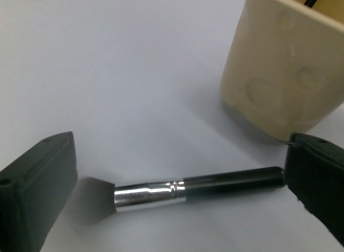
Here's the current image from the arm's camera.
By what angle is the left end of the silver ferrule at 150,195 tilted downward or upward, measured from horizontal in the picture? downward by 9 deg
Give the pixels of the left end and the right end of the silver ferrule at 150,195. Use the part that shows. 114,200 and 185,190
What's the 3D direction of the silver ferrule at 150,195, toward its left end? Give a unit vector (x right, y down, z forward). [-0.98, 0.13, -0.14]
